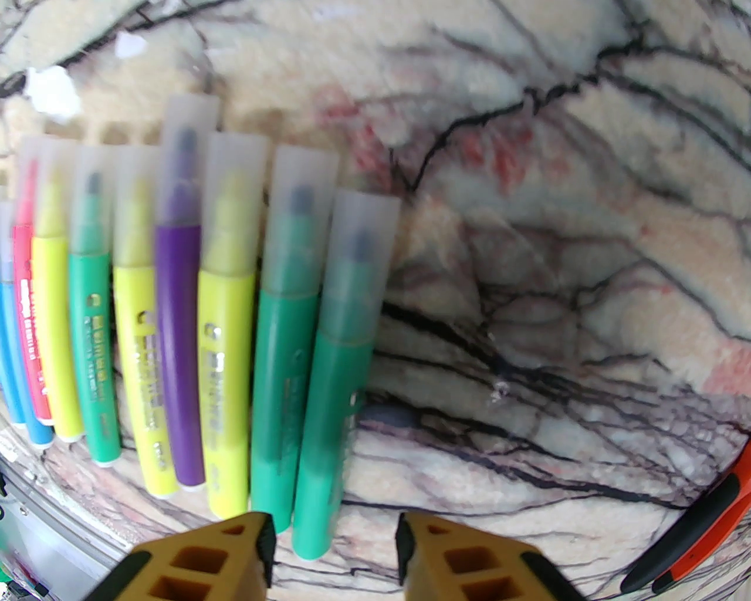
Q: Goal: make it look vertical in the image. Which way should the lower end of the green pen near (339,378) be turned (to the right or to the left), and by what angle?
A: Turn it 10 degrees right.
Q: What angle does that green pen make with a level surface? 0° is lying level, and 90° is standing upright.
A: 2 degrees.
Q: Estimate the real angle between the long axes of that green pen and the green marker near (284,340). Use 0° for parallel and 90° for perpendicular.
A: 1 degree.
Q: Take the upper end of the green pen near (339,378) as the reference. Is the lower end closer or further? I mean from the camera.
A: Further.
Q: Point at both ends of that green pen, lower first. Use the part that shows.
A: (306,559) and (369,193)
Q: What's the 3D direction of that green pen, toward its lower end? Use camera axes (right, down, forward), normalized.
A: x=-0.17, y=0.94, z=0.28
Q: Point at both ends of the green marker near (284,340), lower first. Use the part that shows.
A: (267,530) and (311,148)
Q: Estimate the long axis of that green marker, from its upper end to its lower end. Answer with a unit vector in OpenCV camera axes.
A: x=-0.18, y=0.95, z=0.26
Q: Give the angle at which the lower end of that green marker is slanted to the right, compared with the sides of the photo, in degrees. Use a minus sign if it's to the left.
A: -7
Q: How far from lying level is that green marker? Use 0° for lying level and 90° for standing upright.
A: 3 degrees.
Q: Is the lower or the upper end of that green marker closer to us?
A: Upper.
